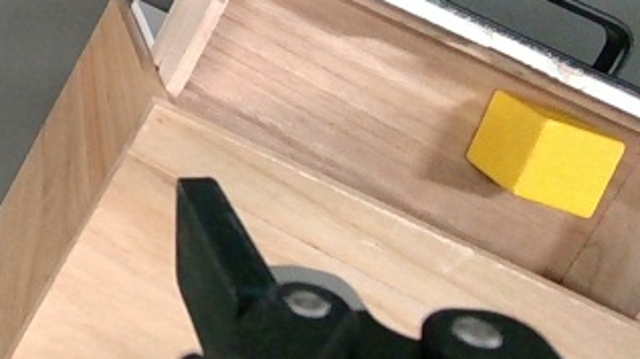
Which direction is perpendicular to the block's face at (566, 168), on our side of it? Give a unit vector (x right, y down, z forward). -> (0.20, 0.38, -0.90)
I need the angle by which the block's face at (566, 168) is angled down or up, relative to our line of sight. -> 22 deg down
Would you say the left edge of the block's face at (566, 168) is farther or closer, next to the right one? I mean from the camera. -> Closer
